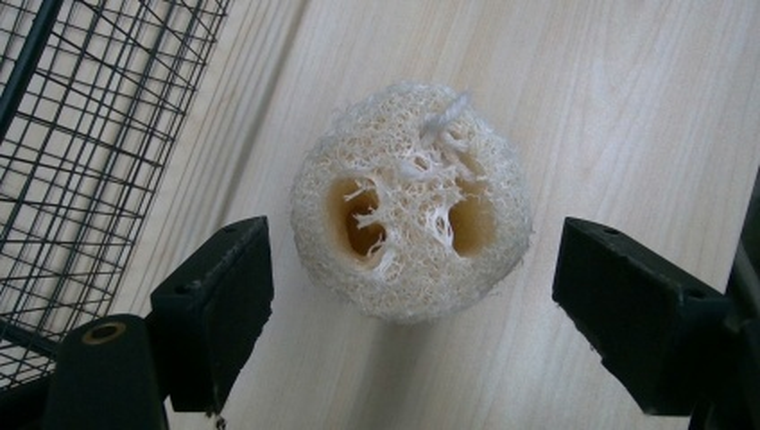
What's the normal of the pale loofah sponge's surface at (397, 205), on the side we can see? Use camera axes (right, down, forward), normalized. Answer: [-0.13, 0.13, -0.98]
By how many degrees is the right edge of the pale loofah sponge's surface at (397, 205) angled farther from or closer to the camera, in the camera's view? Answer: 5 degrees closer
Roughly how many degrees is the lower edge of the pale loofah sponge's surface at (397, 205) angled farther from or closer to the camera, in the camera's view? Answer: 6 degrees farther
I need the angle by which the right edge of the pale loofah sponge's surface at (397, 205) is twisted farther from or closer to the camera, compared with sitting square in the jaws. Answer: 7 degrees closer
